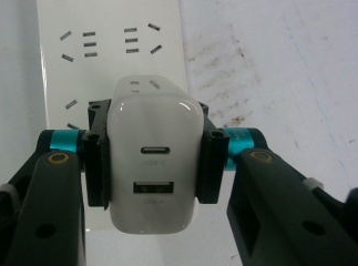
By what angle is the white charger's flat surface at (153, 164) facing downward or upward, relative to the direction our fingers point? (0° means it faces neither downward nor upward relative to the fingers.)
1° down
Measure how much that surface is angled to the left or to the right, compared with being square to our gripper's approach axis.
0°
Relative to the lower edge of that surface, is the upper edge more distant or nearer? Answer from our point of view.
Nearer
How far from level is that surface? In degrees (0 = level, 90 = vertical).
19°
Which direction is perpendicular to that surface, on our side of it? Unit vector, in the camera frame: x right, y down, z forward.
[0.21, 0.32, -0.92]
